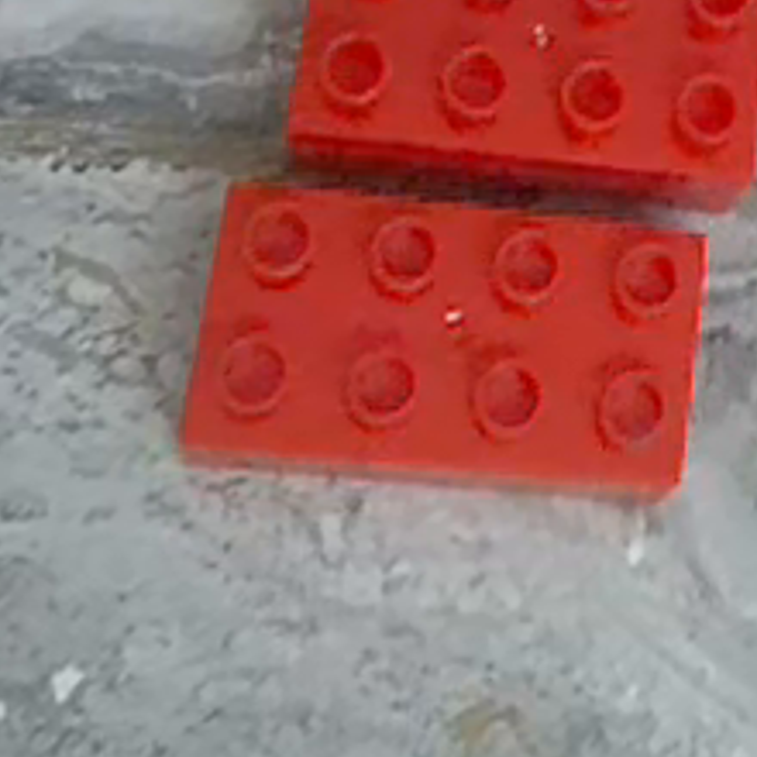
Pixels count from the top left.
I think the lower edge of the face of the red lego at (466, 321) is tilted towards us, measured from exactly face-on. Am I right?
Yes.
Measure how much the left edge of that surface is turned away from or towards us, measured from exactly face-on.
Towards by 4°.
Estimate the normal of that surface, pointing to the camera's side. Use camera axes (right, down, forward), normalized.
(0.04, -0.18, -0.98)
